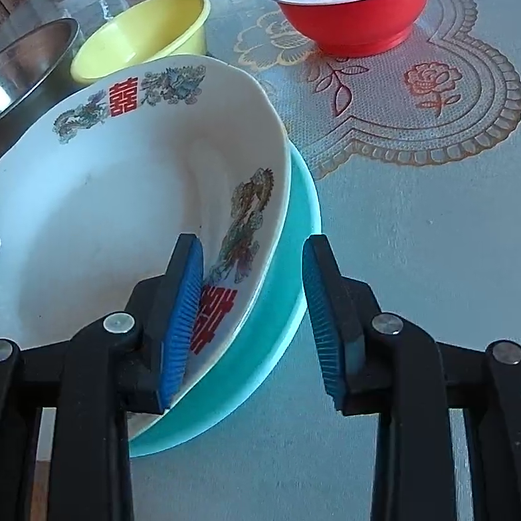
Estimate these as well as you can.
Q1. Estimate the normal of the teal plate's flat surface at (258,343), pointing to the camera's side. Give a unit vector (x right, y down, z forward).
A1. x=-0.35, y=-0.46, z=-0.82

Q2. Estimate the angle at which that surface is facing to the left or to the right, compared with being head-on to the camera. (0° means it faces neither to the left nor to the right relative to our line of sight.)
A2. Left by 22°.

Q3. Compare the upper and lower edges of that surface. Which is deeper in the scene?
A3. Upper.

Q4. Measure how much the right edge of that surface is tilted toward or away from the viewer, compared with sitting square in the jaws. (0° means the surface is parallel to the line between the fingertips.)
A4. Toward by 22°.

